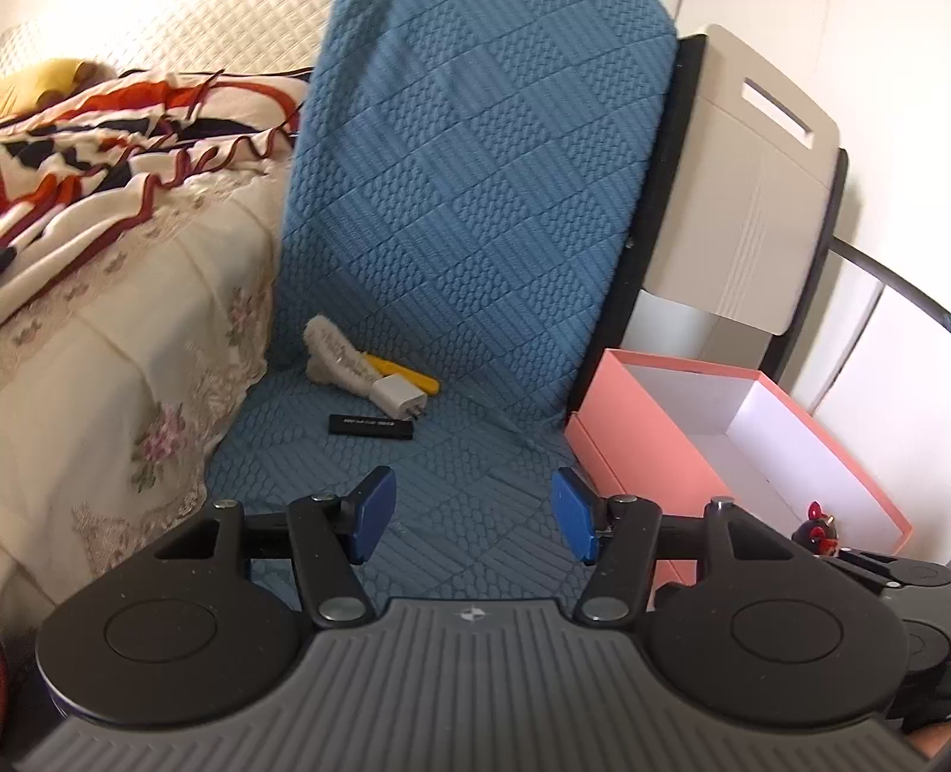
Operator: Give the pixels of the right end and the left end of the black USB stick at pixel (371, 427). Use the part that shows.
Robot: (413, 430) and (328, 423)
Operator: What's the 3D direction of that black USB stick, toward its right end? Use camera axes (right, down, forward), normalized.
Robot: x=0.94, y=0.10, z=0.33
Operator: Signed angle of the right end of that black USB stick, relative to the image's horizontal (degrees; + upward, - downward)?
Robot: -5
